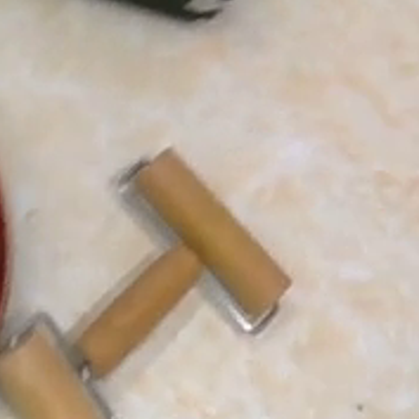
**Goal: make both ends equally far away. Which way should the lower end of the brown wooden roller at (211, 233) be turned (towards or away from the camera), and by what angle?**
turn it towards the camera by 2°

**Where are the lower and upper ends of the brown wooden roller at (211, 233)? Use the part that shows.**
(277, 307) and (147, 159)

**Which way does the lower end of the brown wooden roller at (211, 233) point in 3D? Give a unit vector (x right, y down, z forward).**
(0.66, 0.75, 0.02)

